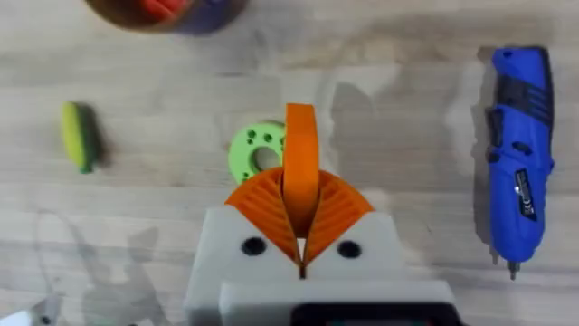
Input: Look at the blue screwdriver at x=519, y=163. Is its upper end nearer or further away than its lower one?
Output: Nearer
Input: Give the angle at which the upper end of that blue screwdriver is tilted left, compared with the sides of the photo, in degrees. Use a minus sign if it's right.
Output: -4
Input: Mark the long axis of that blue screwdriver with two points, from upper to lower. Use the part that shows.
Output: x=526, y=45 and x=512, y=279
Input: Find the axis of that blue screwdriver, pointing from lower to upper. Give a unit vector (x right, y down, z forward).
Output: [-0.05, -0.98, -0.17]
